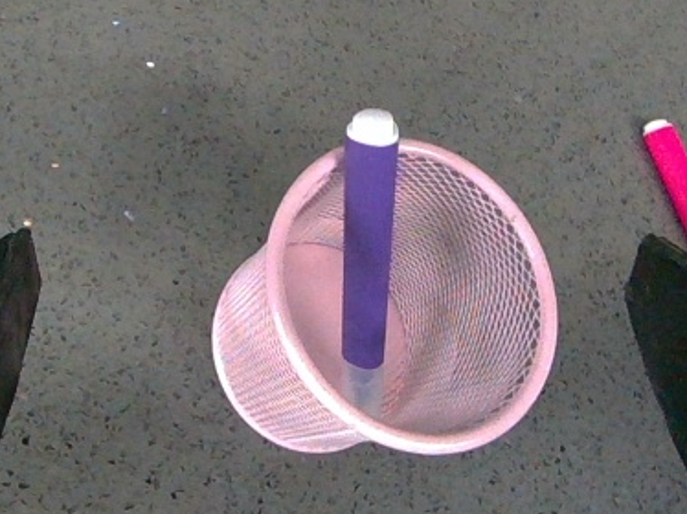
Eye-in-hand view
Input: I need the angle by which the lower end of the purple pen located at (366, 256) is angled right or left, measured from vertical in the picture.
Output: 2° left
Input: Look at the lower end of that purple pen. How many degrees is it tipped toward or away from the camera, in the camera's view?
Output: 39° away
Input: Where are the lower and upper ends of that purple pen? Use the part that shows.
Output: (361, 414) and (371, 109)
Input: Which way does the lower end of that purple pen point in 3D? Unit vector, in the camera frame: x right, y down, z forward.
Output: [-0.02, 0.80, 0.60]
